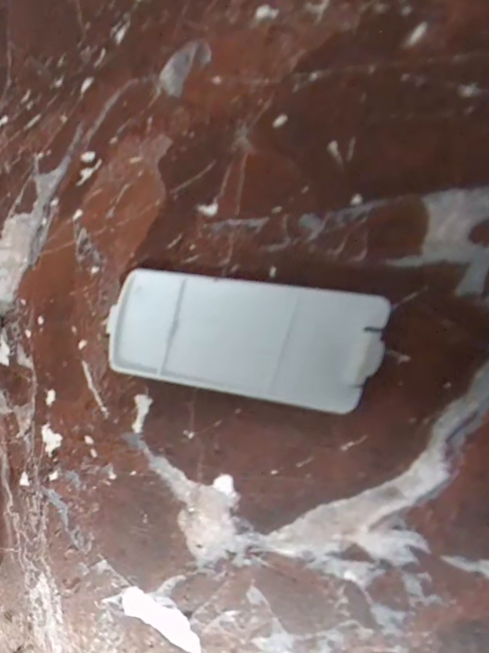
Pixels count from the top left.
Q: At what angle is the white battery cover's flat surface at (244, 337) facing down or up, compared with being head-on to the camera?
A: 2° down
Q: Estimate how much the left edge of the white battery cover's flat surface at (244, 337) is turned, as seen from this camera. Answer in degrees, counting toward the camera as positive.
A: -8
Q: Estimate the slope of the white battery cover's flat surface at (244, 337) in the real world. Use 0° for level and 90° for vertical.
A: 2°
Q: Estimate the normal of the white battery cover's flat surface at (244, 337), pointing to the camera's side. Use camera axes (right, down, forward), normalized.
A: [-0.13, 0.03, -0.99]
